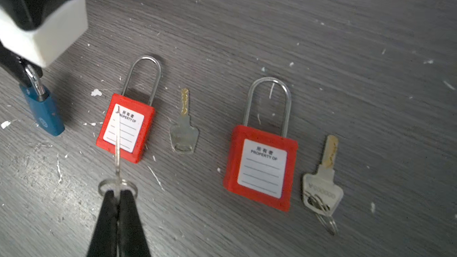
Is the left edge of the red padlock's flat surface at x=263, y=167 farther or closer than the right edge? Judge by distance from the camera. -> closer
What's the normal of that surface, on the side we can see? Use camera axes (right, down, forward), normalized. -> (0.18, -0.05, -0.98)
